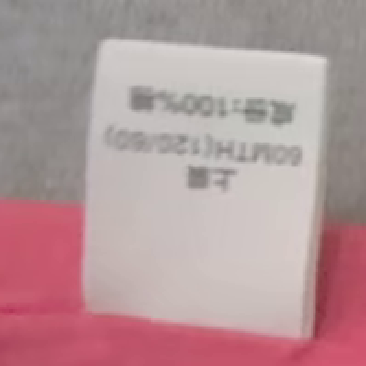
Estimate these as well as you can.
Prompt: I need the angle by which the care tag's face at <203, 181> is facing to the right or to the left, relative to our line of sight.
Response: 28° to the left.

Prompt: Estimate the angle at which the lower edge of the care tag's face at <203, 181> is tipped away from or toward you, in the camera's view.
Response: 13° away from me.

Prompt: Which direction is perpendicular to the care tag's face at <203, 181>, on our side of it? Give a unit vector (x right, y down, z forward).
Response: [-0.48, 0.21, -0.86]

